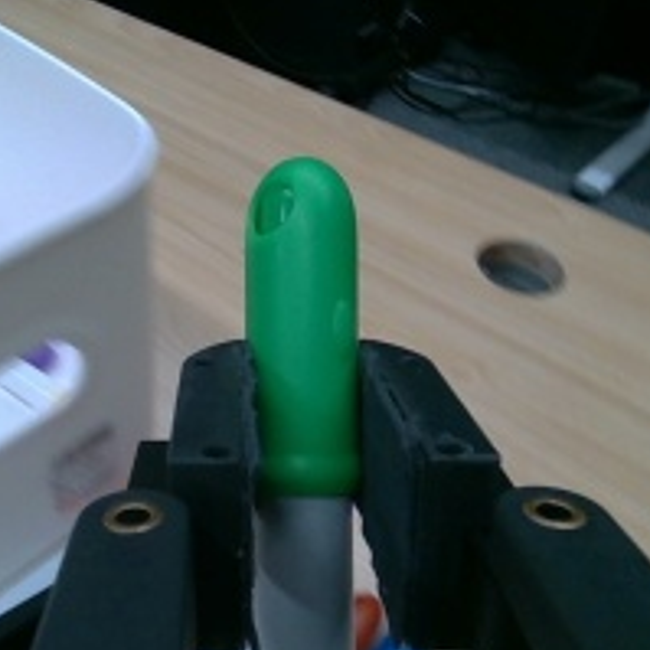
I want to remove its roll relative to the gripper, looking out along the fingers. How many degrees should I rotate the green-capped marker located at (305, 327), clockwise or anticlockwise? Turn it 1° clockwise.
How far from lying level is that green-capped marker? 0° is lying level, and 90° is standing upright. 41°.
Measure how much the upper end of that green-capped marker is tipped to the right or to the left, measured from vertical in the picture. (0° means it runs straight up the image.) 1° to the left.
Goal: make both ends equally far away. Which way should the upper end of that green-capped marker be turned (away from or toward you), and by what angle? Turn it 5° toward me.
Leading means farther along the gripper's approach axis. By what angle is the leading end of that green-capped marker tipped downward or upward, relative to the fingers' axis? 69° upward.
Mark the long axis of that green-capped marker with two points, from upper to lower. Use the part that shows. (303, 158) and (307, 494)
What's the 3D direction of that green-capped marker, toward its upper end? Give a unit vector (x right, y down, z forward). [-0.02, -1.00, 0.09]
